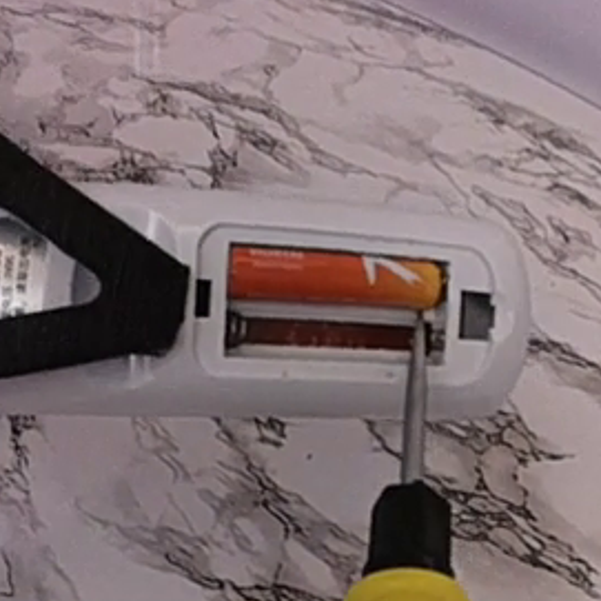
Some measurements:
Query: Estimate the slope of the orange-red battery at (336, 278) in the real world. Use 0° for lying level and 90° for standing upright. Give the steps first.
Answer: Ends: right (443, 288); left (228, 269)
Axis, left to right (right, down, forward): x=0.97, y=0.07, z=0.23
Up: x=0.11, y=-0.70, z=-0.70
Result: 6 degrees.
